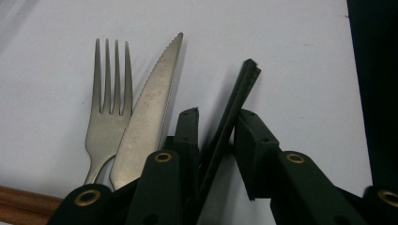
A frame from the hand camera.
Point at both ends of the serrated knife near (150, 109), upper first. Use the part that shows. (179, 32) and (120, 191)
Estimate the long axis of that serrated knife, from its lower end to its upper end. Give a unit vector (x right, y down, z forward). (0.23, -0.89, 0.40)
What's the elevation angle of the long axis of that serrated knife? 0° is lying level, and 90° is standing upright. 0 degrees
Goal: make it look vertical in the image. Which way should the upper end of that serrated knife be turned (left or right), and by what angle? turn it left by 20 degrees
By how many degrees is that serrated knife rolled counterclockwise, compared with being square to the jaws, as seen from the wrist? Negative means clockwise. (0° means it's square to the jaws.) -17
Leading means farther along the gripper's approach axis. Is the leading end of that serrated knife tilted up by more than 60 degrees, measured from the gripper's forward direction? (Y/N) N
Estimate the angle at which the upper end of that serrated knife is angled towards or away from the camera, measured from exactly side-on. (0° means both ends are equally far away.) away by 24 degrees
